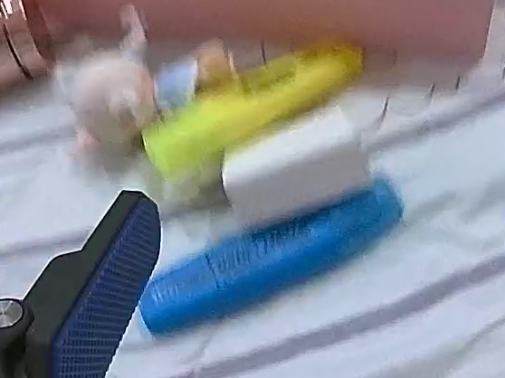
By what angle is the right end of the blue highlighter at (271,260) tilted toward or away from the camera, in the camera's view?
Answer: Toward by 2 deg.
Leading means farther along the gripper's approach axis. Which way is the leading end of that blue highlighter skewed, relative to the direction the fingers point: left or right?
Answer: Right.
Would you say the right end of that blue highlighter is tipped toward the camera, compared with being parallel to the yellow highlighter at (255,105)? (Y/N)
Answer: Y
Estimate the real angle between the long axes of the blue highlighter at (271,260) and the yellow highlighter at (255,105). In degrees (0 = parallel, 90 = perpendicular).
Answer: 20 deg.
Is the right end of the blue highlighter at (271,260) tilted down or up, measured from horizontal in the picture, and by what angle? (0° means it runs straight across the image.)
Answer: Up by 23 deg.
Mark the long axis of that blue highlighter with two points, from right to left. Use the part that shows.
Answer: (400,200) and (139,312)
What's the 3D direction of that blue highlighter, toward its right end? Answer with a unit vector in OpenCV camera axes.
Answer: x=0.92, y=-0.40, z=-0.01
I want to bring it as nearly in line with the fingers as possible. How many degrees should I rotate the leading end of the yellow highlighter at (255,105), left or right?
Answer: Turn it left by 51 deg.
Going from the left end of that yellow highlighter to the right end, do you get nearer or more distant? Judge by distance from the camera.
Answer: More distant.
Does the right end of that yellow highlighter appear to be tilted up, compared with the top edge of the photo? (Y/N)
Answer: Y
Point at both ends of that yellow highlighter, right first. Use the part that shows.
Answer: (359,47) and (152,162)
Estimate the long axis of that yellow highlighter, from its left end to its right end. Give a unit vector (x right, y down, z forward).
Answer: x=0.80, y=-0.51, z=0.31
